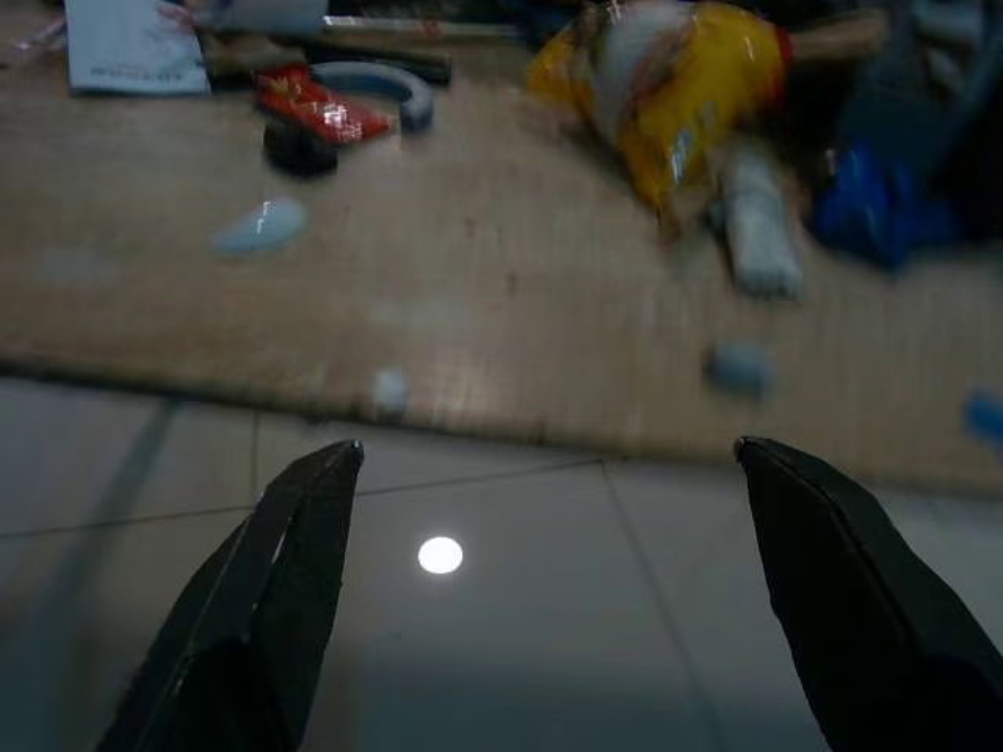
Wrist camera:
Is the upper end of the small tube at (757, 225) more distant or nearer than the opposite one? More distant
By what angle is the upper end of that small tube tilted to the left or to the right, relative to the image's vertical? 10° to the left
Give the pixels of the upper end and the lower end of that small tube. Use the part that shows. (743, 144) and (770, 304)
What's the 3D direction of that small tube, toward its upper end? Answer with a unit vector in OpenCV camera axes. (0.16, -0.75, 0.64)
